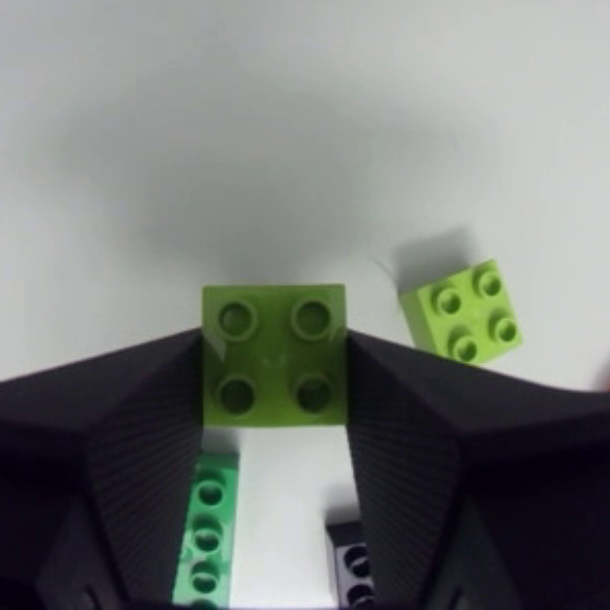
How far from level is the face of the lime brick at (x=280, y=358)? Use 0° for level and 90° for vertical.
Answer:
3°
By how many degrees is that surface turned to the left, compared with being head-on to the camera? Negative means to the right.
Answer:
-1
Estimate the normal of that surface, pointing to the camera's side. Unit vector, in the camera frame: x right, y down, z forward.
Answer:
[0.07, -0.12, -0.99]
